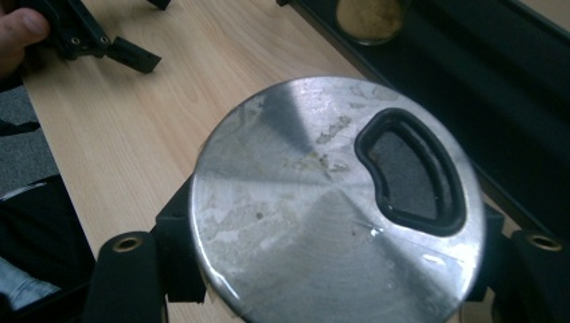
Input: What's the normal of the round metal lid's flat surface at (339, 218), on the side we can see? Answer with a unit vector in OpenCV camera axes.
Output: [0.03, -0.40, -0.92]
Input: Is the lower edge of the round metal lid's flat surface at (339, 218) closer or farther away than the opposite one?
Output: Closer.
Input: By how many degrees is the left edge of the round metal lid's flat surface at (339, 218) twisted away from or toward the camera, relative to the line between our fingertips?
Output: 1° toward.
